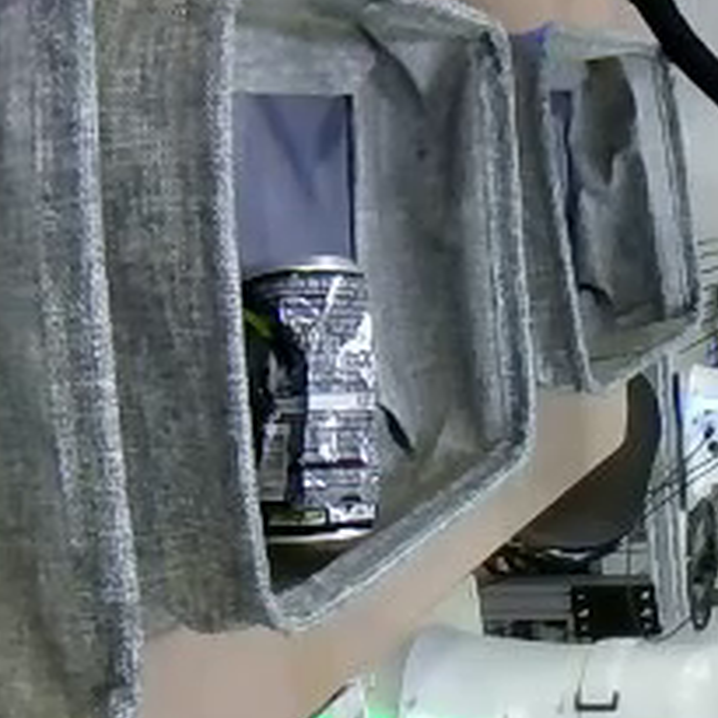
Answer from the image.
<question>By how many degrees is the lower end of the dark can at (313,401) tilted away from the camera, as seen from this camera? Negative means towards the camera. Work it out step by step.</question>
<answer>Ends: lower (334,539); upper (295,262)
Axis, upper to lower (right, down, forward): [0.14, 0.99, -0.03]
Result: 0</answer>
